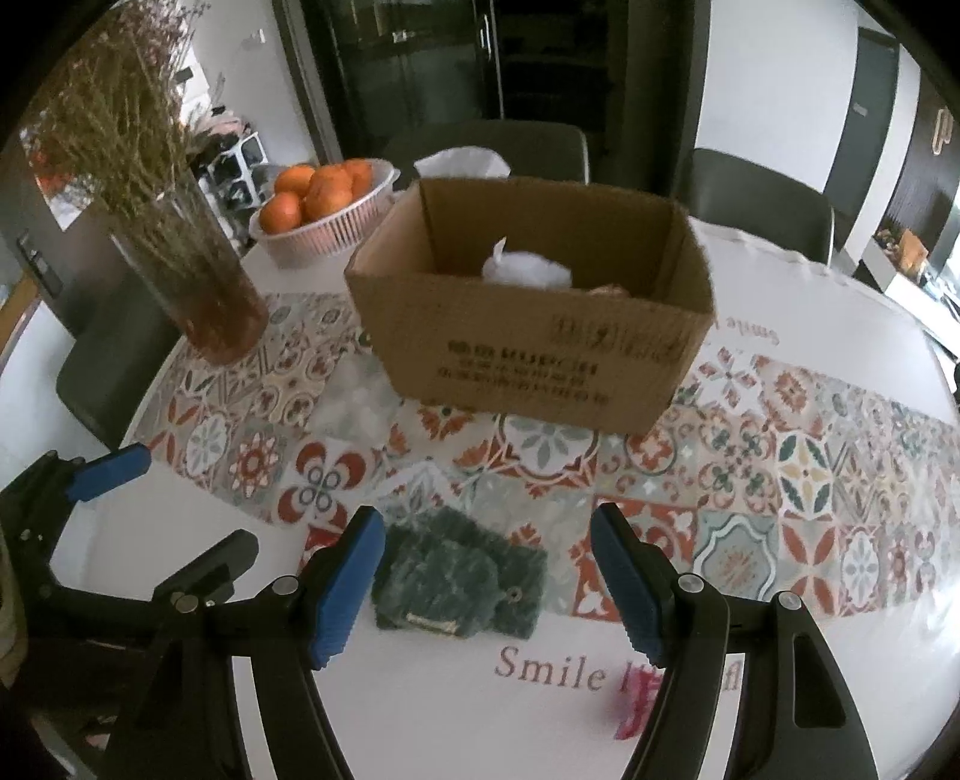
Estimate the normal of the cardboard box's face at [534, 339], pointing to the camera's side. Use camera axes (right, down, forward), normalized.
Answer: x=-0.26, y=0.82, z=-0.51
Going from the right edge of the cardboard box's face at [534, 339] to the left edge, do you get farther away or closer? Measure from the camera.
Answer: farther away
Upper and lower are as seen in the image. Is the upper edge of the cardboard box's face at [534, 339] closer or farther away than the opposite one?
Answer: closer
